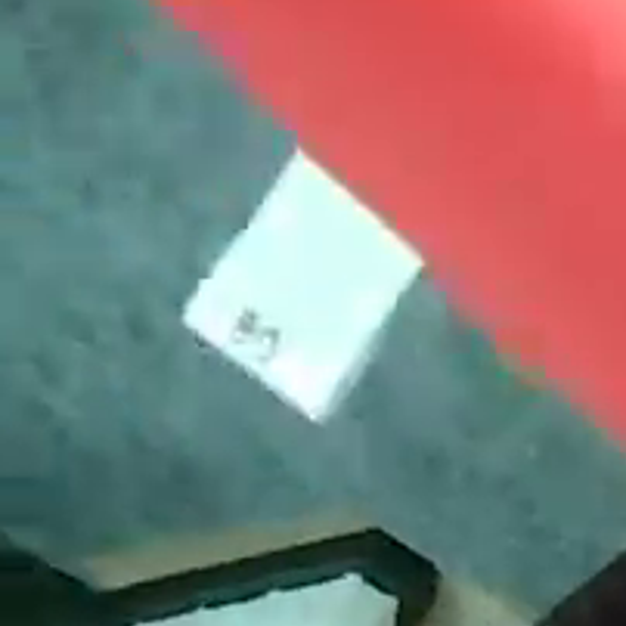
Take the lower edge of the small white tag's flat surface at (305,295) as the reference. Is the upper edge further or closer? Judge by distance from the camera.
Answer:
closer
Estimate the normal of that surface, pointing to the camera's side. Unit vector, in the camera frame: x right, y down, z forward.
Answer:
x=-0.43, y=0.52, z=-0.74
